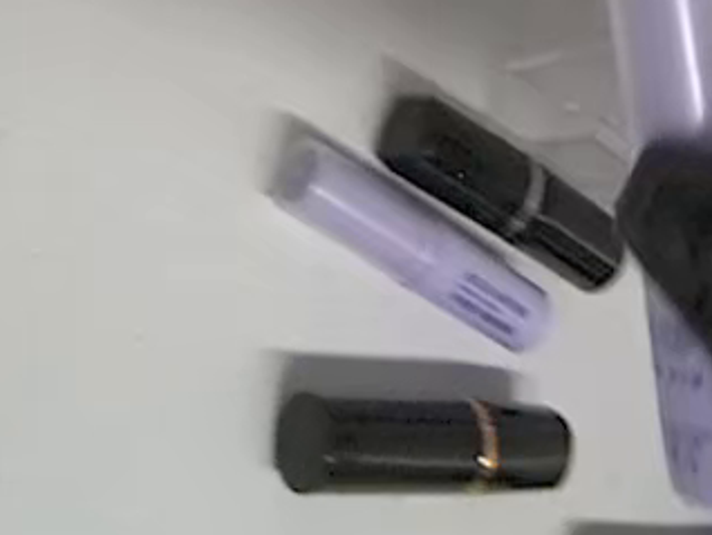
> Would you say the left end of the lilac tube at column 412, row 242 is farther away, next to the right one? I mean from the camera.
no
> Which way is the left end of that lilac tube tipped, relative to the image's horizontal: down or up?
up
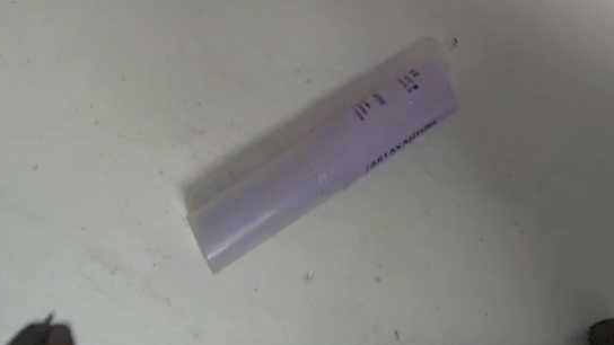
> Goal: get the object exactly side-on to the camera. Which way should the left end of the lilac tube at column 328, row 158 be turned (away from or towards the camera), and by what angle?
turn it 6 deg away from the camera
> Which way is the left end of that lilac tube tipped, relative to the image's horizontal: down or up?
down
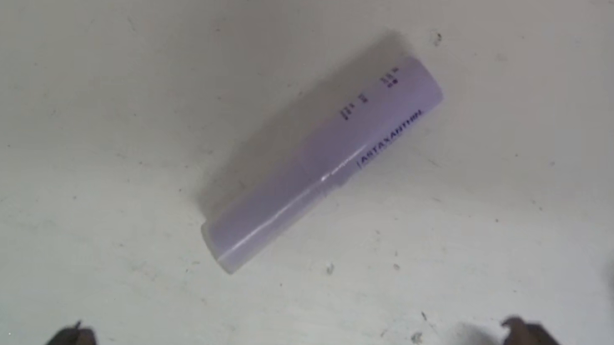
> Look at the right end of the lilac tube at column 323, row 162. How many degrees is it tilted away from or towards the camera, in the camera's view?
3 deg towards the camera
